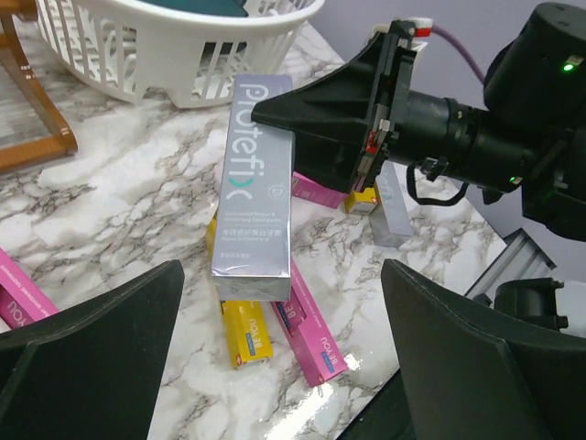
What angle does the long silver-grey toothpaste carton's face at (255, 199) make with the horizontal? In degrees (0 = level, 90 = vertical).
20°

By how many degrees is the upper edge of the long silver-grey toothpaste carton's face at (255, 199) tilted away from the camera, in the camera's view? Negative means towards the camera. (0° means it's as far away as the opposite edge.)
36

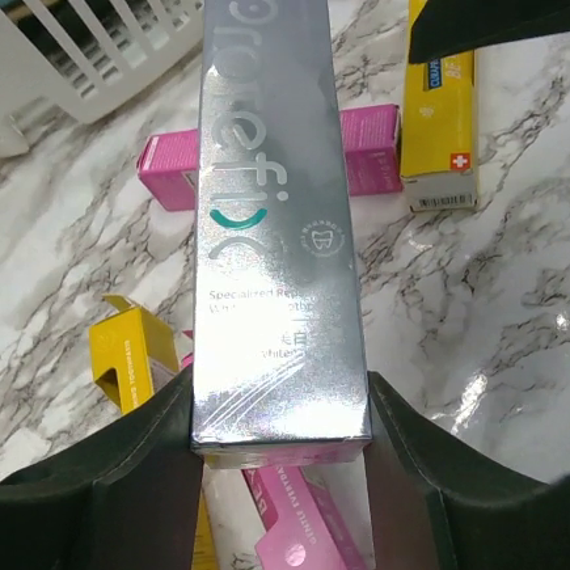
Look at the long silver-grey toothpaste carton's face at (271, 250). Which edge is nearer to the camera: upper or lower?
lower

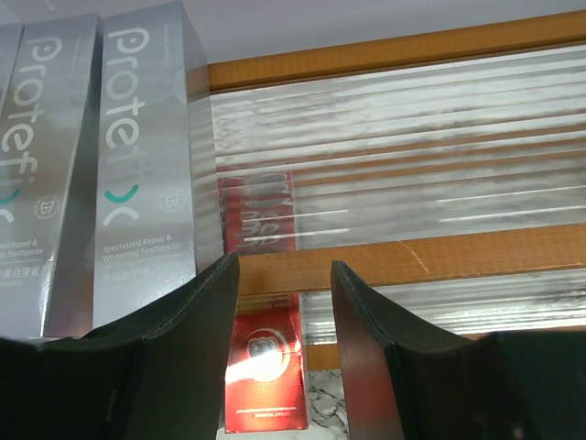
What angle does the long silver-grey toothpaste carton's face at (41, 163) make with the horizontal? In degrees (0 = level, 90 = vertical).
2°

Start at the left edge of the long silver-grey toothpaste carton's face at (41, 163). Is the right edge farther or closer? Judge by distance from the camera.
closer

